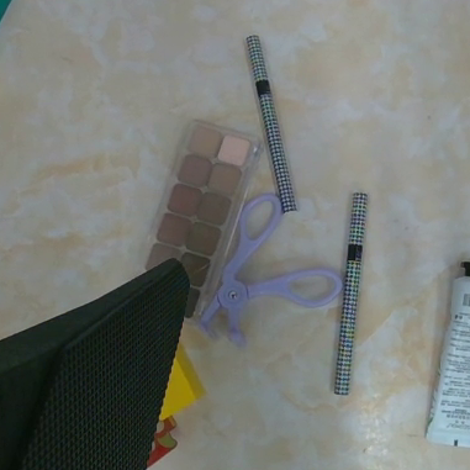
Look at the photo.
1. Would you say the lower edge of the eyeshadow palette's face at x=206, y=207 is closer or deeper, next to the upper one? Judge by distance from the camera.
Closer.
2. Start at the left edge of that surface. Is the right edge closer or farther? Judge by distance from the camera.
Closer.
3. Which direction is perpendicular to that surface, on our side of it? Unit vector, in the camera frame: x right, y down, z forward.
[-0.22, -0.17, -0.96]
